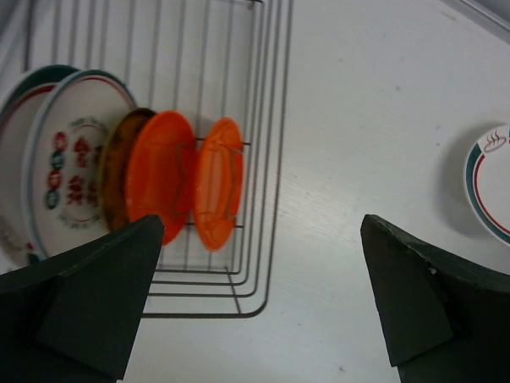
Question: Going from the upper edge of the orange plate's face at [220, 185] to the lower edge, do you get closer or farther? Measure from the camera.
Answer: farther

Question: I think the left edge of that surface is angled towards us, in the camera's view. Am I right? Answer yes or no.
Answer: yes

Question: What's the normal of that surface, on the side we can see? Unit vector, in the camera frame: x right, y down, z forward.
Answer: x=0.95, y=0.12, z=-0.28

